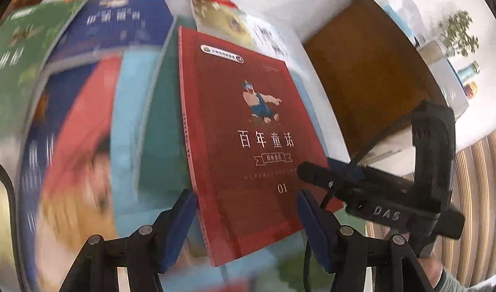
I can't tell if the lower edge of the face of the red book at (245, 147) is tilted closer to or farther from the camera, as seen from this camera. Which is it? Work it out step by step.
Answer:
Normal (right, down, forward): [0.56, -0.36, -0.74]
Result: Closer to the camera
